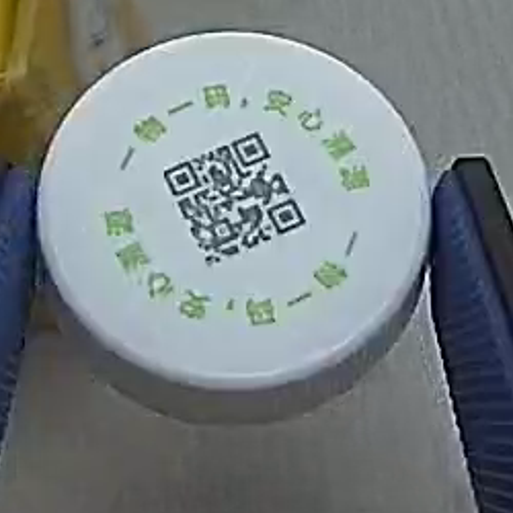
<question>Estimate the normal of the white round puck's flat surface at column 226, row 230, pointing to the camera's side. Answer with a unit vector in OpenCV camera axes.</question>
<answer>[0.04, -0.35, -0.94]</answer>
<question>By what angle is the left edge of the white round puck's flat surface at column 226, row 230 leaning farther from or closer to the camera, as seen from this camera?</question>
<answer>closer to the camera by 1°</answer>
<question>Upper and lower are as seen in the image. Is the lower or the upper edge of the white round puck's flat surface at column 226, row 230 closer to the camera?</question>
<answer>the lower edge</answer>
